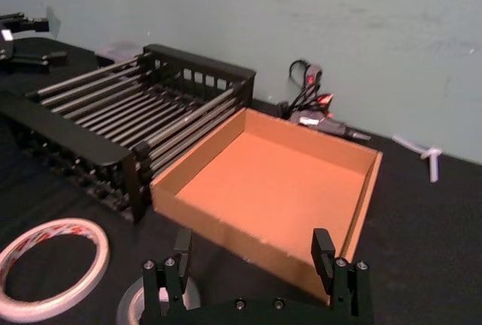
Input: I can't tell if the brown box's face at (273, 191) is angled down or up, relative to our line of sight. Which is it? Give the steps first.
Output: Normal (right, down, forward): (0.06, -0.78, -0.62)
Result: up
